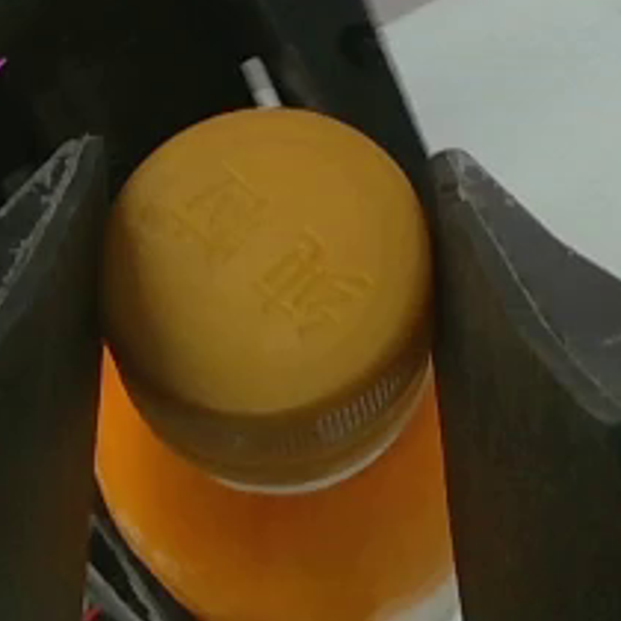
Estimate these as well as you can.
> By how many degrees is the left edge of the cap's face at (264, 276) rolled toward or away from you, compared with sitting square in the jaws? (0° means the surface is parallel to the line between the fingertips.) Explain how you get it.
Normal (right, down, forward): [-0.08, -0.34, -0.94]
Line between the fingertips: [1.00, -0.01, 0.01]
Result: Away from me by 5°.
